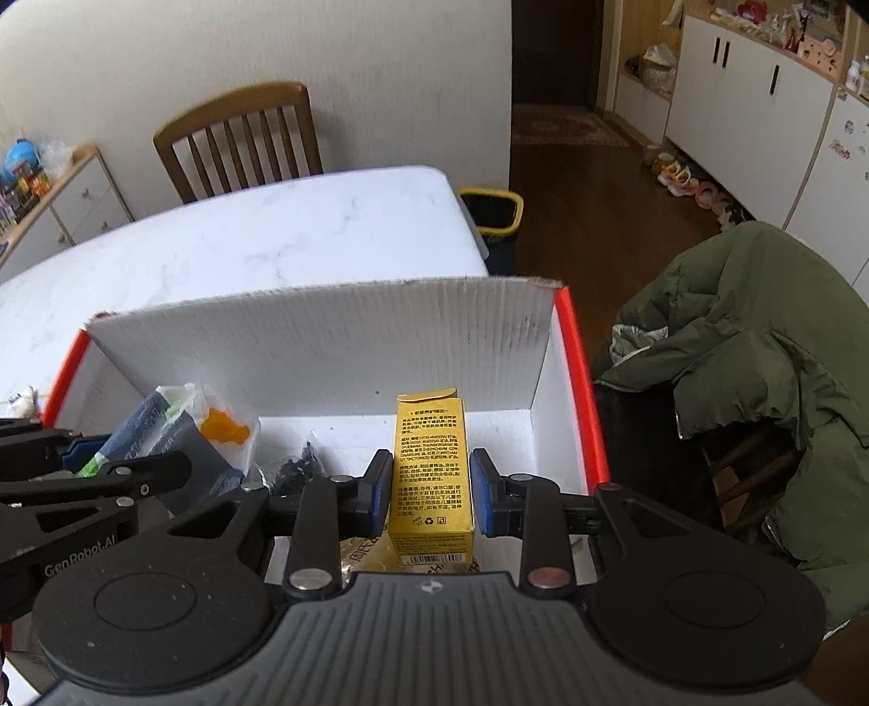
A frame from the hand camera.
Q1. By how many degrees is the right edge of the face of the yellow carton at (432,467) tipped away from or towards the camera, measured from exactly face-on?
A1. Towards by 7°.

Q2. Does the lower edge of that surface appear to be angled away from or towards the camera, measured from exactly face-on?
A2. Towards.

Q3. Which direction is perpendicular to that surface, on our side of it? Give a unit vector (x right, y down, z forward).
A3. x=-0.09, y=-0.81, z=-0.58

